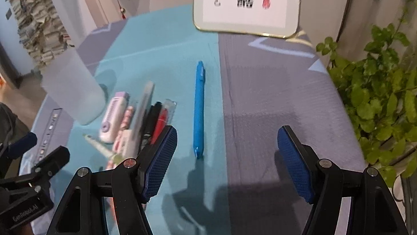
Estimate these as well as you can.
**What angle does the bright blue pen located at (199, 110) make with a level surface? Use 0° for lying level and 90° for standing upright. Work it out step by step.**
Ends: lower (198, 159); upper (201, 61)
Axis, upper to lower (right, down, forward): (0.00, 0.86, -0.51)
Up: (-0.18, -0.50, -0.85)
Result: 0 deg.

